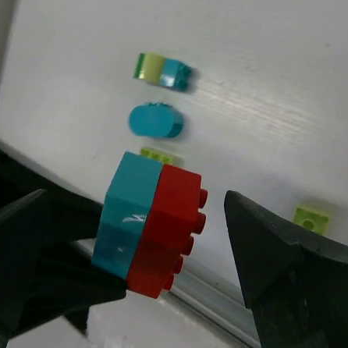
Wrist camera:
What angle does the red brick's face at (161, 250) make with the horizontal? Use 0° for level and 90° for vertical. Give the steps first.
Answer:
Normal (right, down, forward): x=-0.08, y=0.56, z=-0.82
Up: x=-0.43, y=0.07, z=-0.90
Result: 36°
